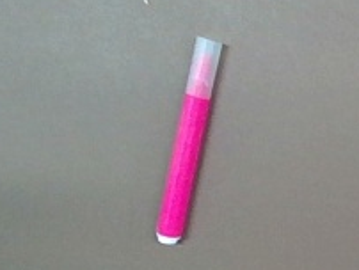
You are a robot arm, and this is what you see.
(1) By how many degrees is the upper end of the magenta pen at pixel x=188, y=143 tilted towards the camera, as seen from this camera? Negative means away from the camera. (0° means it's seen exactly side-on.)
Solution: 7
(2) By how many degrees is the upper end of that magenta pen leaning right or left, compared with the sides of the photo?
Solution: 12° right
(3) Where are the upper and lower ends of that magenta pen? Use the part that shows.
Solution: x=210, y=39 and x=168, y=244
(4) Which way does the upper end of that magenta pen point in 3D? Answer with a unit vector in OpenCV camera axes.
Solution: [0.21, -0.97, -0.11]
